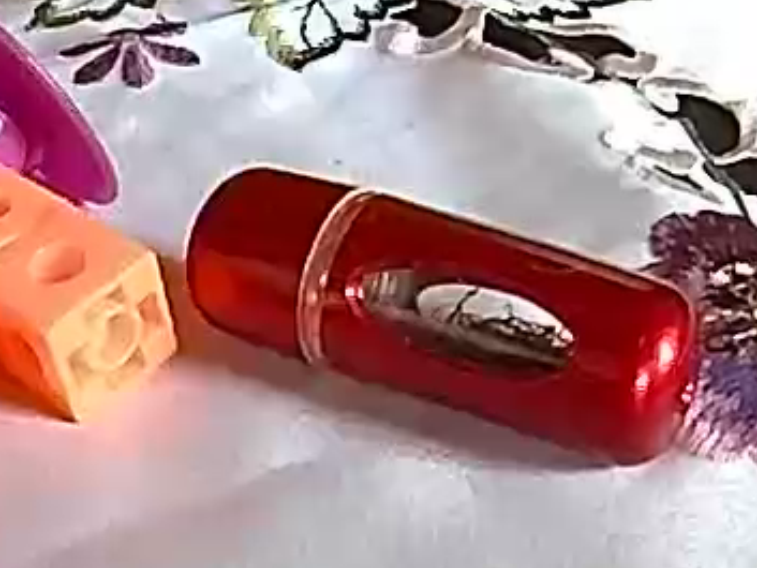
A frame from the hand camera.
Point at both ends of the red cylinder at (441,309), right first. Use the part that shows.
(688,395) and (190,232)
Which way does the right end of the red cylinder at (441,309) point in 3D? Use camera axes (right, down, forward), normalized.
[0.91, 0.28, -0.31]
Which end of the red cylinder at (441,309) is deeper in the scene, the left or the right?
the left end
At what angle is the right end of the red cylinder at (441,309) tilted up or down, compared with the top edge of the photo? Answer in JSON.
{"direction": "down", "degrees": 18}
